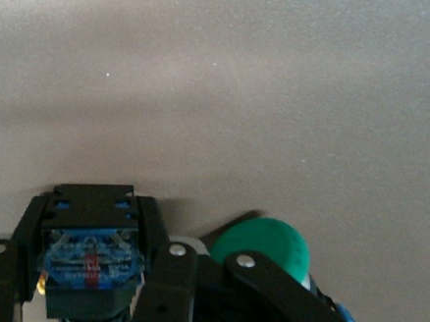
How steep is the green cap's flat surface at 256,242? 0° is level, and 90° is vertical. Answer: 76 degrees
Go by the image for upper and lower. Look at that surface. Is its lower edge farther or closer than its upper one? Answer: closer
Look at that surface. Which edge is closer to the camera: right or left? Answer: right
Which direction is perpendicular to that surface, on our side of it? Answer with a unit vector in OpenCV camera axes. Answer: [-0.44, -0.62, -0.65]
